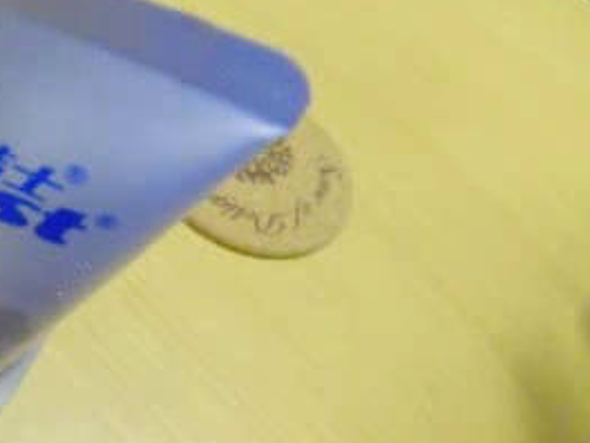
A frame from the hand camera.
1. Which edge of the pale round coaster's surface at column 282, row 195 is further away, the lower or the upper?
Upper.
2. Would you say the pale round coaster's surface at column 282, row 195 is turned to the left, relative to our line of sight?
No.
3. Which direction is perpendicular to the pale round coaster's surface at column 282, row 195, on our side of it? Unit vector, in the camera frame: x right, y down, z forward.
[0.45, -0.52, -0.73]
